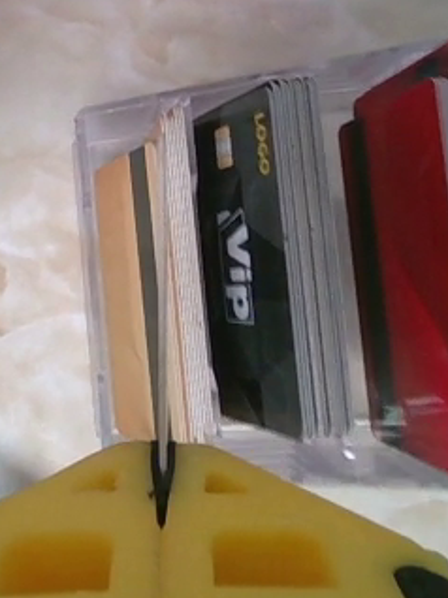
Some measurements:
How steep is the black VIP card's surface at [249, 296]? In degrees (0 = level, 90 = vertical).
46°

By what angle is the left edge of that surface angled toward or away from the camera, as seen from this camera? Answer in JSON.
{"direction": "away", "degrees": 53}

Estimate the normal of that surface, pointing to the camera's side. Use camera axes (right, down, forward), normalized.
x=-0.82, y=0.12, z=-0.57

